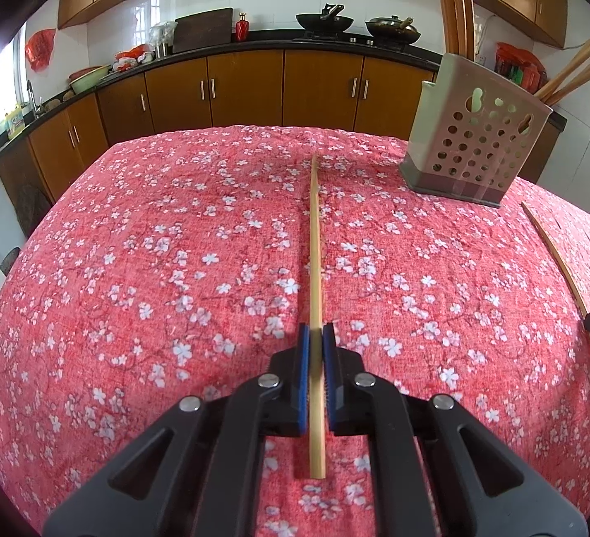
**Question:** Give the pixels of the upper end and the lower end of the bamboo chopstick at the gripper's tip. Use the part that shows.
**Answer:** (314, 153) and (317, 479)

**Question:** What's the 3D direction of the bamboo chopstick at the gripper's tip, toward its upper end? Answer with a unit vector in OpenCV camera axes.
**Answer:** [0.04, -0.79, 0.61]

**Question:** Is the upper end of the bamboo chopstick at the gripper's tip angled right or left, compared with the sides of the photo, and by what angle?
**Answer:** Left by 1 degree

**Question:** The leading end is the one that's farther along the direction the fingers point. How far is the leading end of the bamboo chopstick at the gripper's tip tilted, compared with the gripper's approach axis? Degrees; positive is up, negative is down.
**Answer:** 37

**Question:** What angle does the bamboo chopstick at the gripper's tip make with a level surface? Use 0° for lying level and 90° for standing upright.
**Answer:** 1 degree

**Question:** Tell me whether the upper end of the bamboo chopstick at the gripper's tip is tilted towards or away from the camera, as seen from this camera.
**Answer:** Away from the camera

